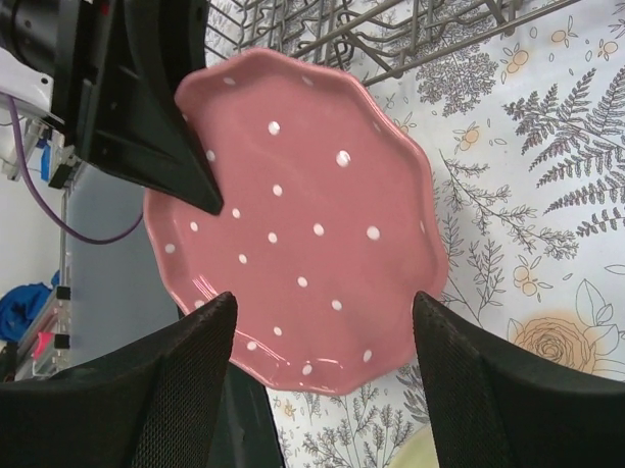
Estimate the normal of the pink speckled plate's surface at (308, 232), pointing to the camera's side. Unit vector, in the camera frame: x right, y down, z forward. [-0.49, 0.26, -0.83]
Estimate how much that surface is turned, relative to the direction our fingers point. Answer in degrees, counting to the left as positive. 30
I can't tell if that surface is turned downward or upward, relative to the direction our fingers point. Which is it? Upward.
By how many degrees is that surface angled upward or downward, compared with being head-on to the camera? Downward by 17°.
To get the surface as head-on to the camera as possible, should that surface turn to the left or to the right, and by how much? Turn it to the right by 31°.
